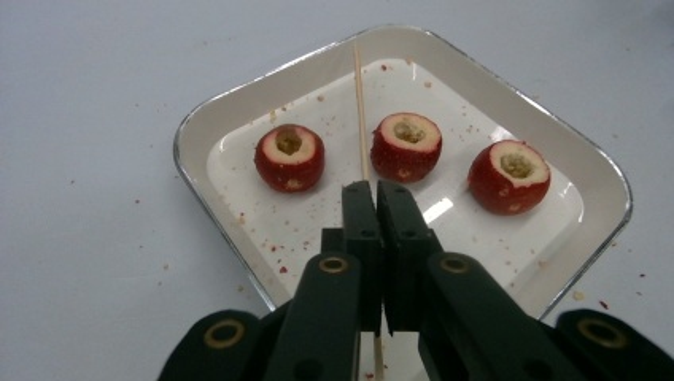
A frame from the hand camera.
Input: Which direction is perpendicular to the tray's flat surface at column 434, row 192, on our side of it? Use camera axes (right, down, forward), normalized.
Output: x=0.05, y=-0.54, z=-0.84
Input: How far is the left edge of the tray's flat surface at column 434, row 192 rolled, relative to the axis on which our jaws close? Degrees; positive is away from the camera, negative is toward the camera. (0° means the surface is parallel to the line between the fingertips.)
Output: -3
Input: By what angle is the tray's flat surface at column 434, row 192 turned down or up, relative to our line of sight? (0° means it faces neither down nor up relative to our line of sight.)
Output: up by 33°
